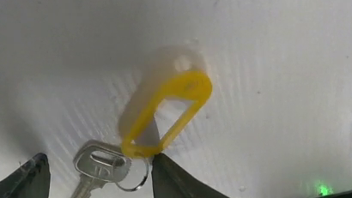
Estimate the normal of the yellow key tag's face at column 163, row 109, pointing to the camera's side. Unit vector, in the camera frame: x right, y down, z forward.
x=0.17, y=0.60, z=-0.78
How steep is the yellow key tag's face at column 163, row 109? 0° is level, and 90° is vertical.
0°.
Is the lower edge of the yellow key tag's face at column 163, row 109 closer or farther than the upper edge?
Farther.
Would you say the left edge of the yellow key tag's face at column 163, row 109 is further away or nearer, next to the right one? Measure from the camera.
Nearer.
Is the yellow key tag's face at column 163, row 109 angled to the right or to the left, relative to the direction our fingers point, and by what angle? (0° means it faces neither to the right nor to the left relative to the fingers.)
0°.
